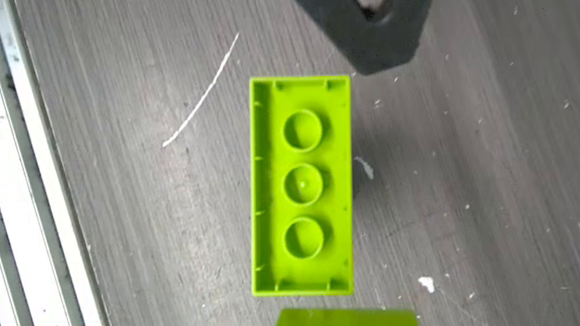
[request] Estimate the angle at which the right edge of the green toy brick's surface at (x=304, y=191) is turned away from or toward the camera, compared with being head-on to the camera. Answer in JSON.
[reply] {"direction": "toward", "degrees": 7}
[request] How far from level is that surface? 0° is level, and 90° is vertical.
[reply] 0°.
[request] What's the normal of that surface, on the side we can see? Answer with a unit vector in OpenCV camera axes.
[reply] (-0.16, -0.03, -0.99)
